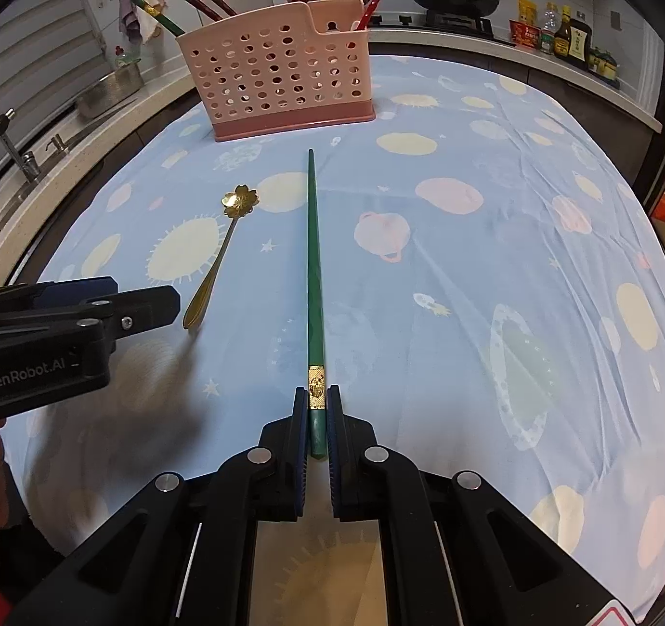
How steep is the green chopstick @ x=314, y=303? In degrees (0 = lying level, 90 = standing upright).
2°

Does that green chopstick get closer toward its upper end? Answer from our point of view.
no

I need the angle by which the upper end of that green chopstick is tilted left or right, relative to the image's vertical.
1° left

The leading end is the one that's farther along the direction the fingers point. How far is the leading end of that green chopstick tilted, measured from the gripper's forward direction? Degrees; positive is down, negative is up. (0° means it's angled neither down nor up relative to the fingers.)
-44

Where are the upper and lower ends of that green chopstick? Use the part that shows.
x=311, y=149 and x=318, y=458

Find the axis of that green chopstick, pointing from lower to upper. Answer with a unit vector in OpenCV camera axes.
x=-0.05, y=-0.84, z=0.54

